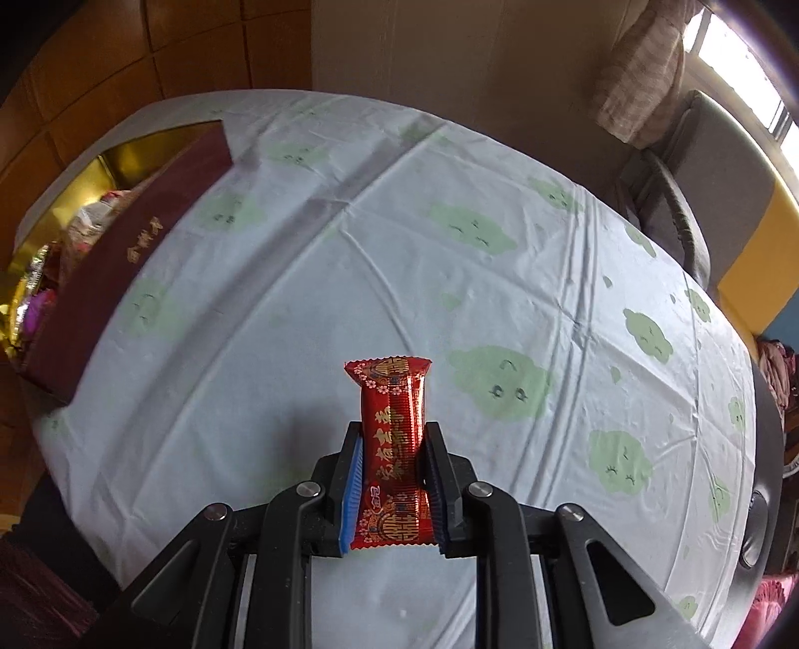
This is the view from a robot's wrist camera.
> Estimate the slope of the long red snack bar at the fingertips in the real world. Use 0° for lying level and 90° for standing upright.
6°
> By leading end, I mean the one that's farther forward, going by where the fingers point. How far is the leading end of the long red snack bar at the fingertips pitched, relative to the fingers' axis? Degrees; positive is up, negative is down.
57
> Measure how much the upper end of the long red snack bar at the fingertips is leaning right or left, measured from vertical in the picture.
left by 1°
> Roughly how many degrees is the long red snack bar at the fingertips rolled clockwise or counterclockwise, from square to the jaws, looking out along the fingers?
counterclockwise by 1°
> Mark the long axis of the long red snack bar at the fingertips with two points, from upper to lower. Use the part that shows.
(390, 356) and (393, 548)
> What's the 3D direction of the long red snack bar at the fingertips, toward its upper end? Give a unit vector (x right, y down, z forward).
[-0.02, -0.92, 0.39]
